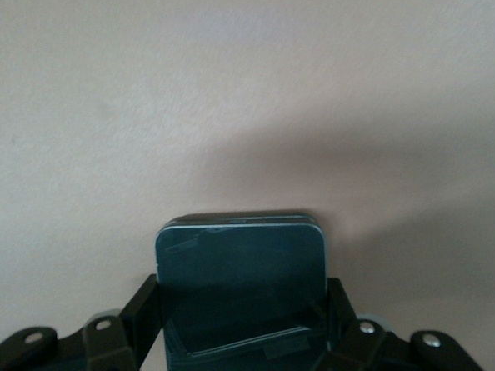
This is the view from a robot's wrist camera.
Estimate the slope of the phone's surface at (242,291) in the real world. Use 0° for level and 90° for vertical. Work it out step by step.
Normal (right, down, forward): x=-0.11, y=0.12, z=-0.99
Up: x=-0.12, y=0.13, z=-0.98
Result: 1 degree
